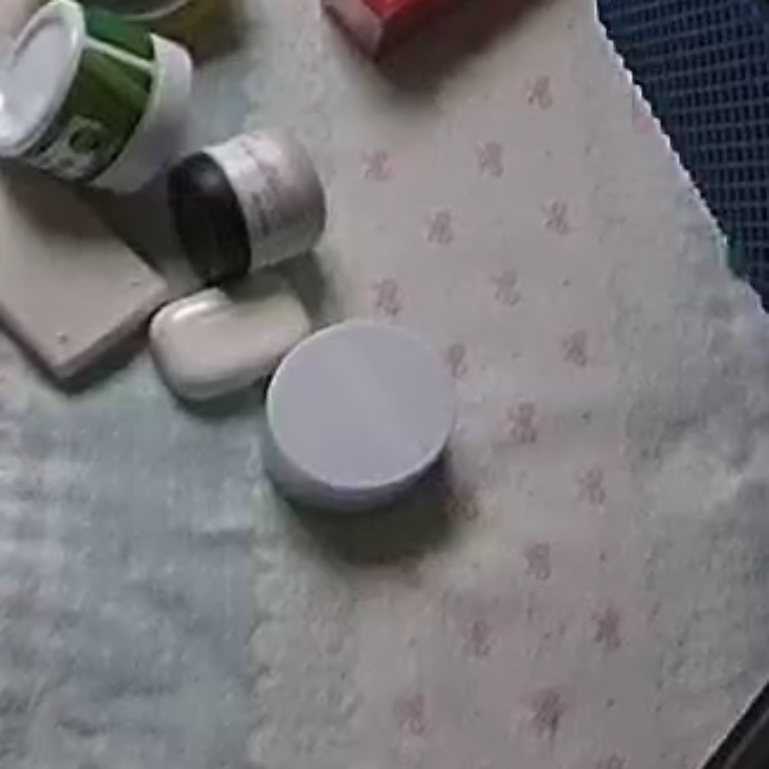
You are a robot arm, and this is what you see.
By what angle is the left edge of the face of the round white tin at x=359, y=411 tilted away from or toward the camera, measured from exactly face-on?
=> toward by 6 deg
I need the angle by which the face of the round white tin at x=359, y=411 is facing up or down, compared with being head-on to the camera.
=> up by 18 deg
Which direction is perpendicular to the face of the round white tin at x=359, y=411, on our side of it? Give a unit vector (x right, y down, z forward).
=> [0.11, -0.32, -0.94]
